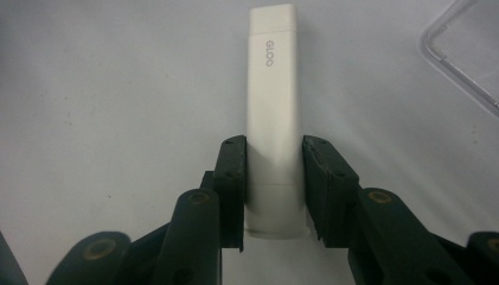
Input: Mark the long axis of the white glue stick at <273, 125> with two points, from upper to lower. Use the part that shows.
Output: <269, 5> and <276, 239>
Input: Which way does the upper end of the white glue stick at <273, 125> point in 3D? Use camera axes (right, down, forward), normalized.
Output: (-0.03, -1.00, 0.06)
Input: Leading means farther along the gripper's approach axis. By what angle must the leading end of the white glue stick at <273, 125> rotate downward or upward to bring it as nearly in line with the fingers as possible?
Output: Turn it 68° downward.
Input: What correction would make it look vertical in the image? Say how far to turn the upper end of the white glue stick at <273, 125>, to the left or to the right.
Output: Turn it 2° to the right.
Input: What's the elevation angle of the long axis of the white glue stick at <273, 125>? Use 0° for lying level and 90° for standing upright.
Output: 1°.
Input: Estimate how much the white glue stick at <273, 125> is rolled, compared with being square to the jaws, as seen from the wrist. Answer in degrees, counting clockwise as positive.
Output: -2
